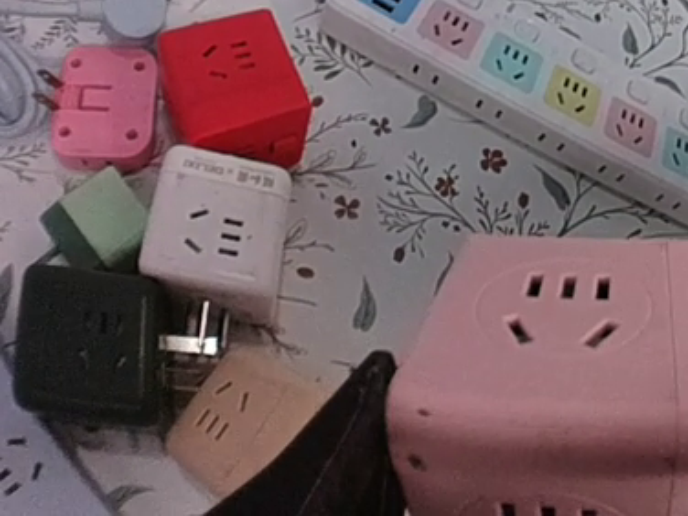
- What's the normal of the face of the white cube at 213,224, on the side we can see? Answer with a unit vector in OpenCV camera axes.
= (0.15, -0.29, -0.94)
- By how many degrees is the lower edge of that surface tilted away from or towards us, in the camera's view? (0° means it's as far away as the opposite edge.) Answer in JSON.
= {"direction": "towards", "degrees": 20}
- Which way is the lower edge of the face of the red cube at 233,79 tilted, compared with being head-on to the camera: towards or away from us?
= towards
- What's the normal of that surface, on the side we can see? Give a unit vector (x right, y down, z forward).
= (0.16, -0.33, -0.93)
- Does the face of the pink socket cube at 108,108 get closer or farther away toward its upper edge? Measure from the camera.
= farther away
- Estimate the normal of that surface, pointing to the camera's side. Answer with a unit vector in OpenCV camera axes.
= (0.13, -0.29, -0.95)
